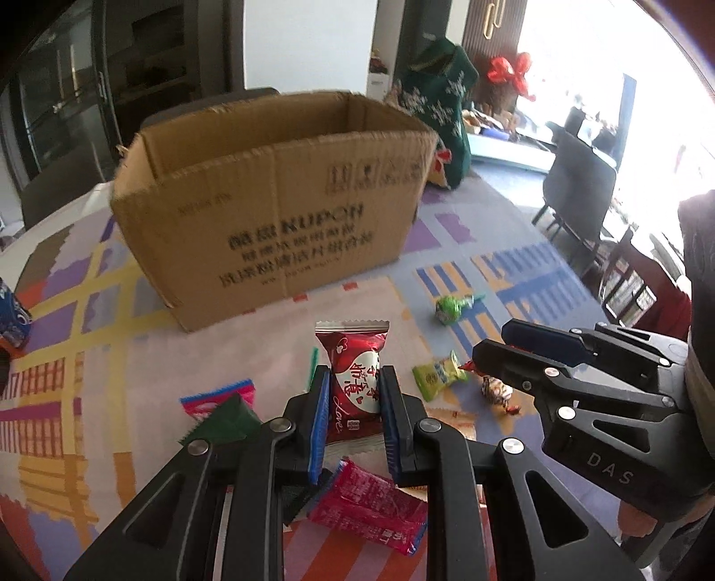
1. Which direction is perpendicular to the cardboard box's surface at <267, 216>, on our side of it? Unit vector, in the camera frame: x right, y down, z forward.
x=0.46, y=0.75, z=-0.48
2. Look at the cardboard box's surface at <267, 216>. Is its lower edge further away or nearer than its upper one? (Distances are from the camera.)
further away
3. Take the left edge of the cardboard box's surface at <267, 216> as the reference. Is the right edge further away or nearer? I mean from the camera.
further away
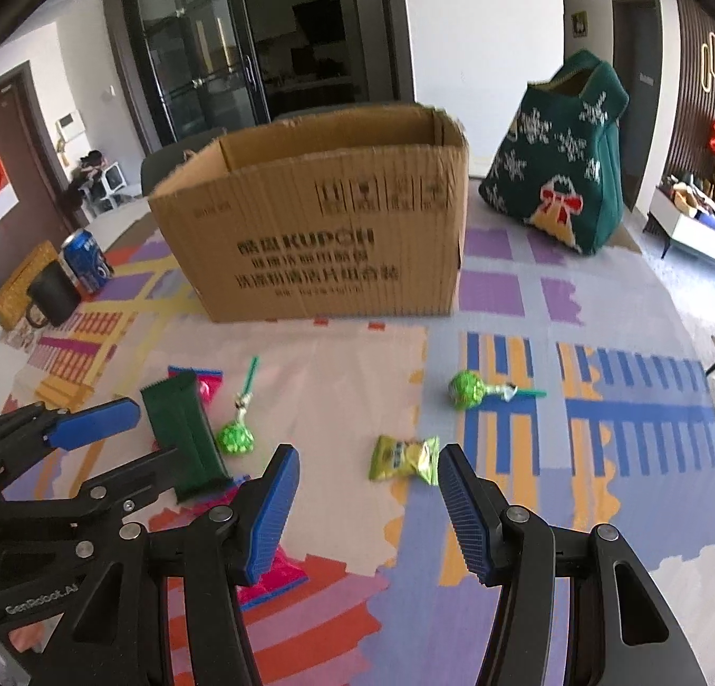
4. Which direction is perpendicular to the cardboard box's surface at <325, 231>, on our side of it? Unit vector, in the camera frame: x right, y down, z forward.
x=-0.09, y=0.80, z=-0.59
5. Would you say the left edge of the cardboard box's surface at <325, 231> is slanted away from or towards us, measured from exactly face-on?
away
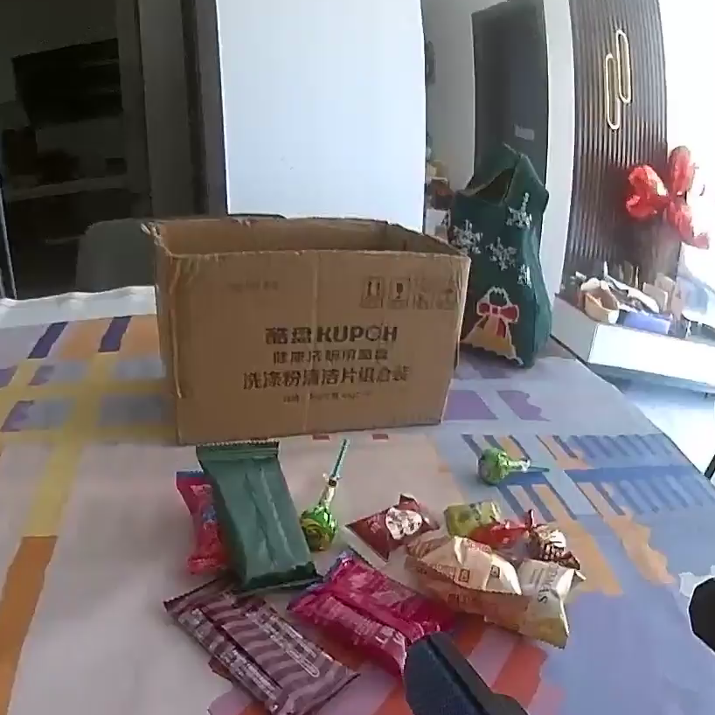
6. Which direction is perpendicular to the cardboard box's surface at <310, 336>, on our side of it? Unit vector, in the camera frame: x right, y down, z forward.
x=0.36, y=0.42, z=-0.84
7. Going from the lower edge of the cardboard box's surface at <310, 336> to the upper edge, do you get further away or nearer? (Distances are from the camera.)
nearer
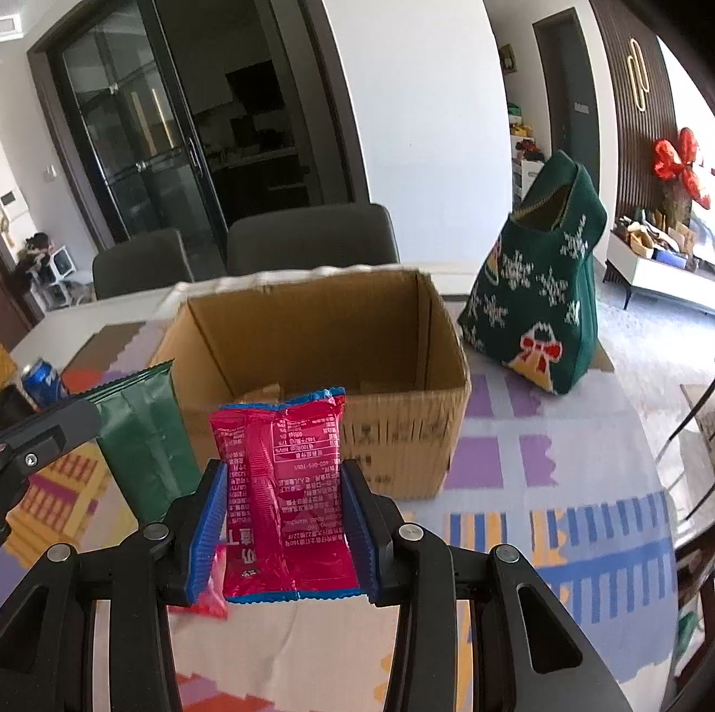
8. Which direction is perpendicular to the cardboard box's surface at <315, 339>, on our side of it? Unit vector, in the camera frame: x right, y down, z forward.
x=0.02, y=0.66, z=-0.75
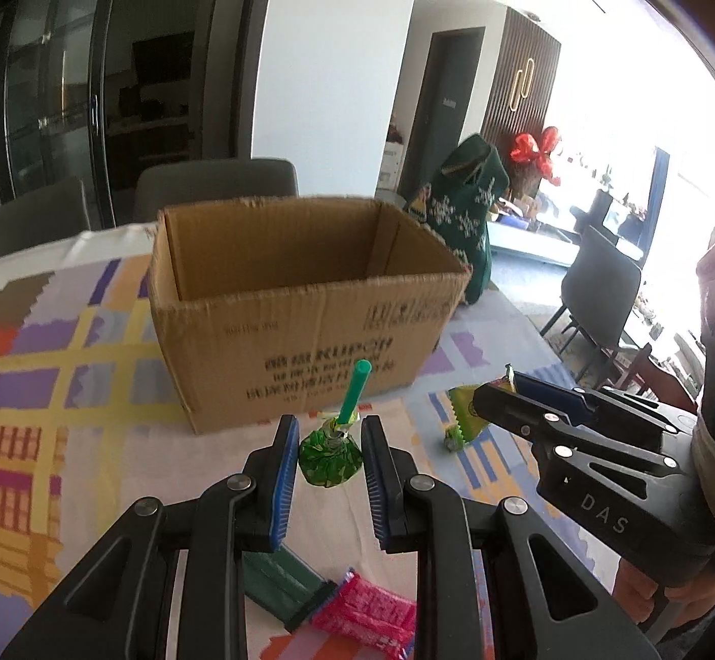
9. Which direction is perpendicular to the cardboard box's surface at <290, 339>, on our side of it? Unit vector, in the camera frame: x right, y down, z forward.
x=0.40, y=0.70, z=-0.59
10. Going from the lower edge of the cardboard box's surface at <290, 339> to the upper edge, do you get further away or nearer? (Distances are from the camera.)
nearer
